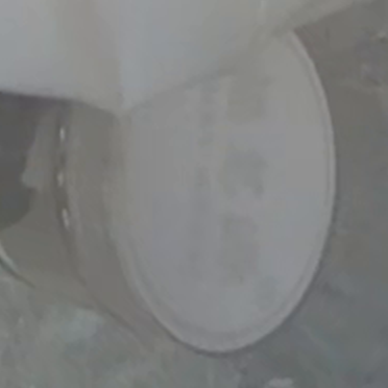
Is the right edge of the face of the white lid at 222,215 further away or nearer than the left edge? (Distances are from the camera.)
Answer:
further away
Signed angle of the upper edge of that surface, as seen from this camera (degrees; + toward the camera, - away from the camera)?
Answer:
14
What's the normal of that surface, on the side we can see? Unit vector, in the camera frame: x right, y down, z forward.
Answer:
x=0.54, y=0.20, z=-0.82
